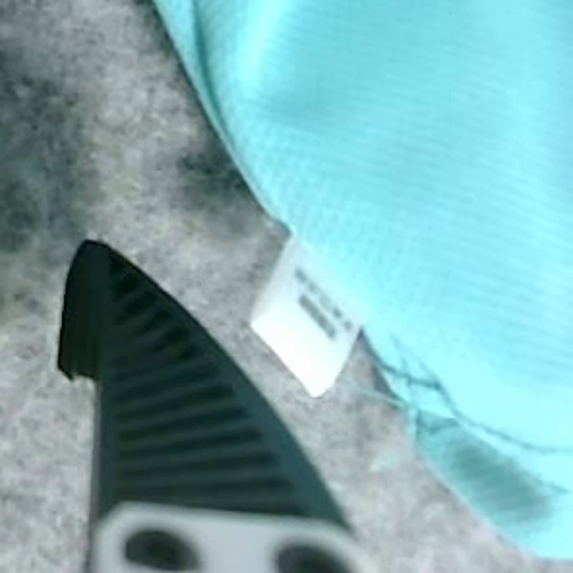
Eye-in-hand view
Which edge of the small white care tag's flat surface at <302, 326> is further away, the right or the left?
Right
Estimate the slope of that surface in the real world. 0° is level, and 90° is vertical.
1°
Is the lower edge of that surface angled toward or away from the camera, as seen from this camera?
Away
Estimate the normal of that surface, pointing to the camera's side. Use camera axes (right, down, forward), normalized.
[0.42, 0.14, -0.90]
